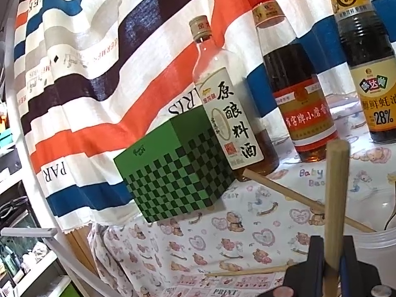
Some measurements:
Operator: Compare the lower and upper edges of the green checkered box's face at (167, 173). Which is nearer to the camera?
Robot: upper
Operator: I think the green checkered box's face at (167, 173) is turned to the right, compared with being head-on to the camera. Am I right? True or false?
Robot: false
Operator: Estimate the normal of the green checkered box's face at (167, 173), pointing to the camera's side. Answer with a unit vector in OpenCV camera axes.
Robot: x=-0.53, y=0.36, z=-0.77
